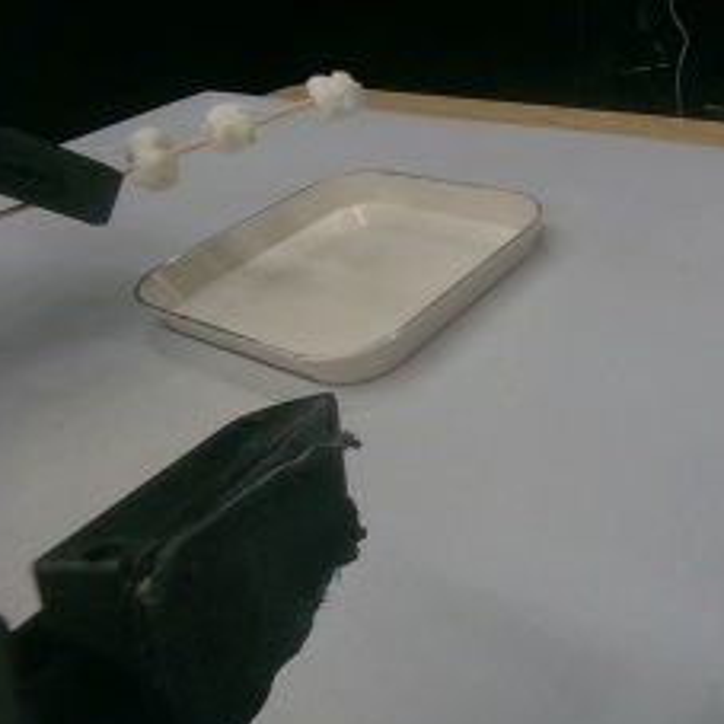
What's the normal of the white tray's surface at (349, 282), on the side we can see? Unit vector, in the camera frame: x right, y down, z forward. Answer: x=-0.29, y=-0.79, z=-0.55
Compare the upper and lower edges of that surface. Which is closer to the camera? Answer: Lower
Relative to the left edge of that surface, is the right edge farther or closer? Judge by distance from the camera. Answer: Closer
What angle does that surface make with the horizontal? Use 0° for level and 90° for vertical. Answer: 0 degrees
